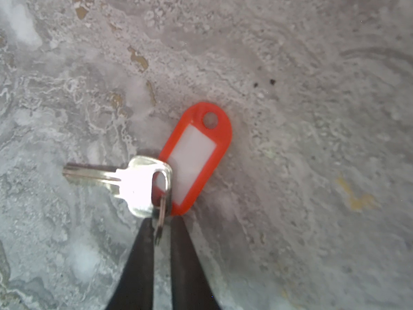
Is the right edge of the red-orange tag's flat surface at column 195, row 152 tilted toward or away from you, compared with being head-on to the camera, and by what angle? 4 degrees toward.
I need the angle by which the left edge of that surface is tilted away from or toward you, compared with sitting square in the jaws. 12 degrees away.
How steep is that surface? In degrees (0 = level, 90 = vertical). 1 degree.
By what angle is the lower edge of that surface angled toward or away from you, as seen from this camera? 15 degrees away.
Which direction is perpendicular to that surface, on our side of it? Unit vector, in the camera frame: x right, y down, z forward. x=-0.02, y=0.27, z=-0.96
